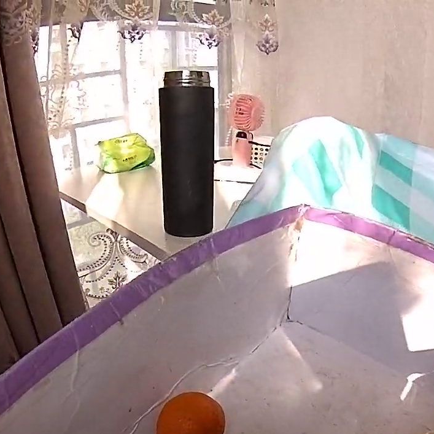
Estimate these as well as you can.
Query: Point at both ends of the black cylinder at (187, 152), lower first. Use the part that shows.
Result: (189, 236) and (185, 70)
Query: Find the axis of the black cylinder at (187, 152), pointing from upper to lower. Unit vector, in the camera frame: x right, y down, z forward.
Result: [-0.02, 0.96, 0.28]
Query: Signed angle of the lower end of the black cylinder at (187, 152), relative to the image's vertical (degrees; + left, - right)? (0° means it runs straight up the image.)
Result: -1
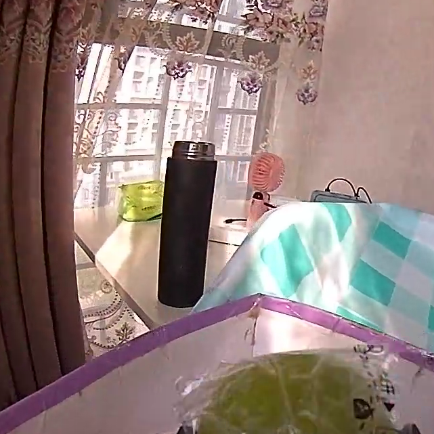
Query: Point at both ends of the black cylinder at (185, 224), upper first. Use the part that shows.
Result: (195, 141) and (179, 307)
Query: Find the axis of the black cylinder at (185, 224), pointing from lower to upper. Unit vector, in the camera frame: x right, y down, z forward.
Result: [0.10, -0.98, -0.17]
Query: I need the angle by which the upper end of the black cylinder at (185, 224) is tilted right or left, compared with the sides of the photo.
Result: 5° right.
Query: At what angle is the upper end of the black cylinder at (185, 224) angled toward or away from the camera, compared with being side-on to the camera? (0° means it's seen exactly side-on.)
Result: 11° toward.
